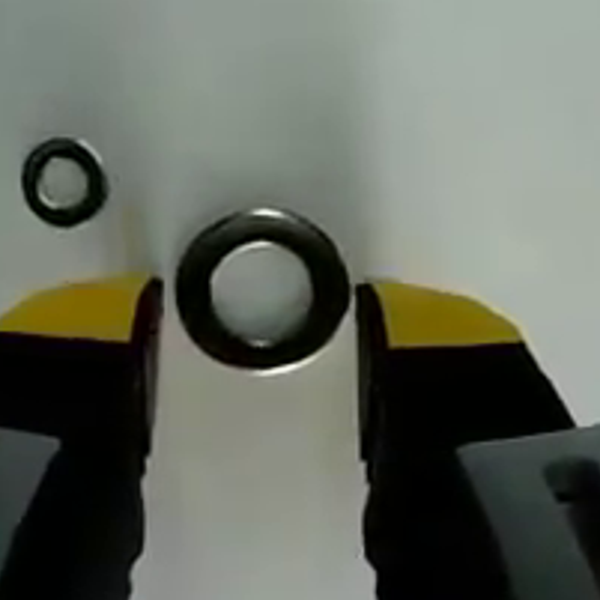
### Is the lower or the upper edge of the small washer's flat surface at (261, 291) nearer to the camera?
The upper edge

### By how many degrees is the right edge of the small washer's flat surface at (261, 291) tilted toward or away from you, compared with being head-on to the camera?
1 degree away from me

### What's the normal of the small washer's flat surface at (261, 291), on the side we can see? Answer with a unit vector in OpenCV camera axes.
(0.08, 0.21, -0.98)

